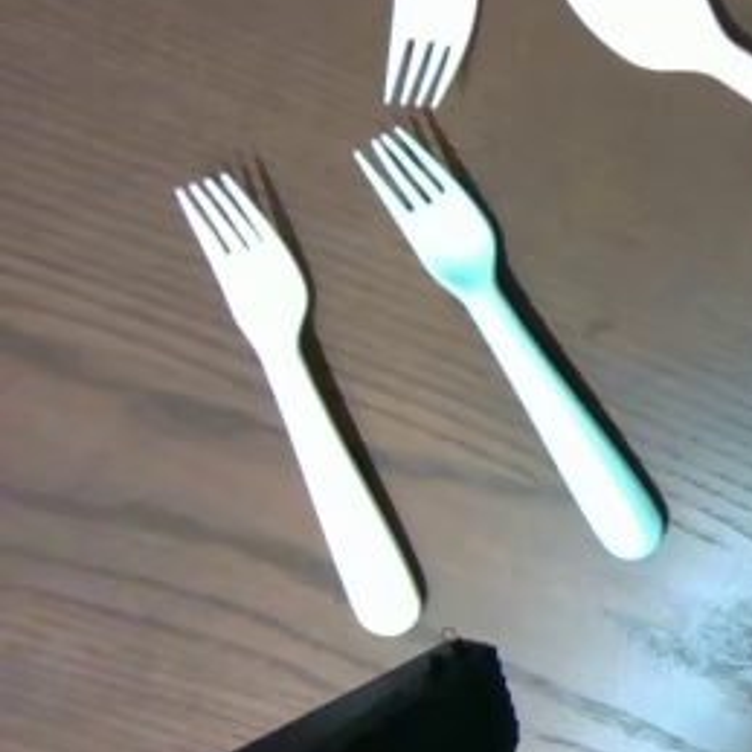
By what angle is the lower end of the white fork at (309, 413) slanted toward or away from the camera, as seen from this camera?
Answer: Toward by 2 degrees.
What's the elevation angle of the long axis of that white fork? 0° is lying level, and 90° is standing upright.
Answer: 0 degrees.
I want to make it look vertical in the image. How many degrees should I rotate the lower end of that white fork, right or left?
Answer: Turn it left by 20 degrees.
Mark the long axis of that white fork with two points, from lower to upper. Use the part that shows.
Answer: (392, 637) and (220, 175)
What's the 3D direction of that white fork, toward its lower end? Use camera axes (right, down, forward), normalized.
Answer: x=0.30, y=0.95, z=-0.05
